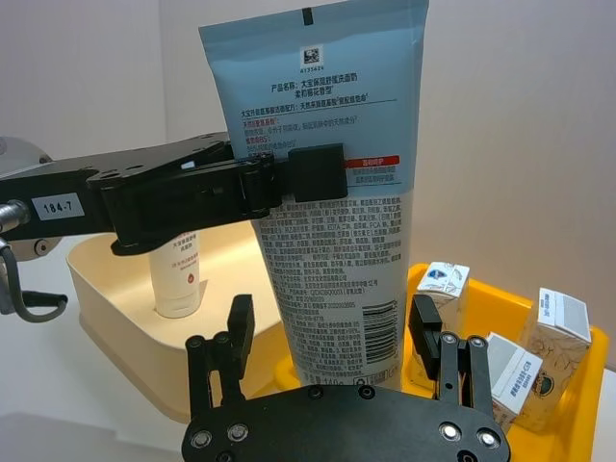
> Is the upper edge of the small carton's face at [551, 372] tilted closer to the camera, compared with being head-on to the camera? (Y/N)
Y
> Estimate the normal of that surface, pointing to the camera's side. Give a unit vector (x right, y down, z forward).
x=-0.57, y=0.29, z=-0.77
